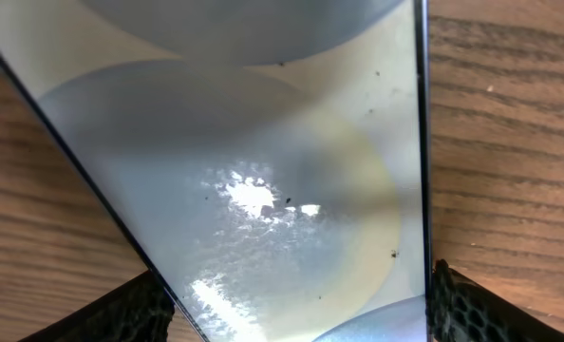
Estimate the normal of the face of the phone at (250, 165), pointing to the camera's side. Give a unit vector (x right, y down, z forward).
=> (-0.02, 0.46, -0.89)
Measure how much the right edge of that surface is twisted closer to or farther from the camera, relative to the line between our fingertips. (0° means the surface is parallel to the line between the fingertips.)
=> 3 deg farther
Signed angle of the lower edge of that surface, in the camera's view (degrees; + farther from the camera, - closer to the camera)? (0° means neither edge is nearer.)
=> 27
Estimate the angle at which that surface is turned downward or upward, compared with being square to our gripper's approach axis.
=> 2 deg down
